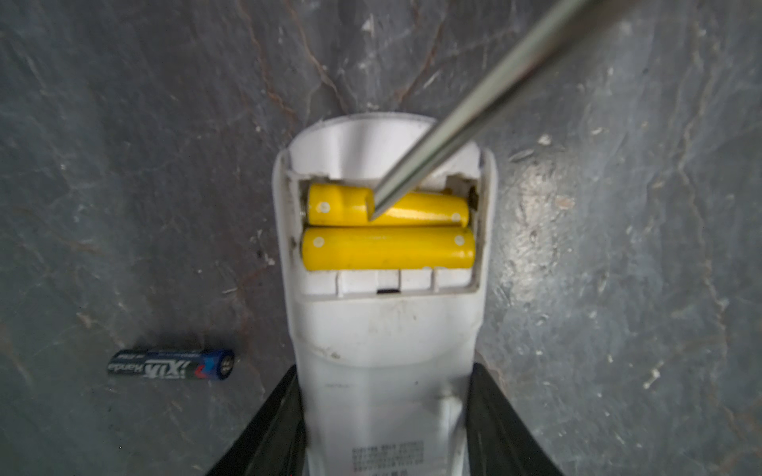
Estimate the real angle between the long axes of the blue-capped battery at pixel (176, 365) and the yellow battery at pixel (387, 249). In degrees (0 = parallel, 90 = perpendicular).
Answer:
6 degrees
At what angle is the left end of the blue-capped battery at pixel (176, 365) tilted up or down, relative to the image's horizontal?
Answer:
2 degrees up
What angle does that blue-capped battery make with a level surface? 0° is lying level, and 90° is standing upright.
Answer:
1 degree
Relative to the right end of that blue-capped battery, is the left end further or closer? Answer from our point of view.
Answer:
further
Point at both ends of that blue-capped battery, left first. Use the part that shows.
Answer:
(108, 363) and (232, 366)
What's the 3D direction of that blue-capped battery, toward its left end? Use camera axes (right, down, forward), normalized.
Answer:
x=-1.00, y=0.00, z=0.07
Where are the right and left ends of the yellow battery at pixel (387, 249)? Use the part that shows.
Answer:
(474, 248) and (301, 249)
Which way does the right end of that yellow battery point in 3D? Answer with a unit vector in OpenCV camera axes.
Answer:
x=1.00, y=0.00, z=0.03
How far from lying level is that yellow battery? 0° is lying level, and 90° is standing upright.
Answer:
5 degrees
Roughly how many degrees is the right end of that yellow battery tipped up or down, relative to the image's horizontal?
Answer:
0 degrees
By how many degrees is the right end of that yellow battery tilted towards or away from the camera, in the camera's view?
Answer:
3 degrees away from the camera
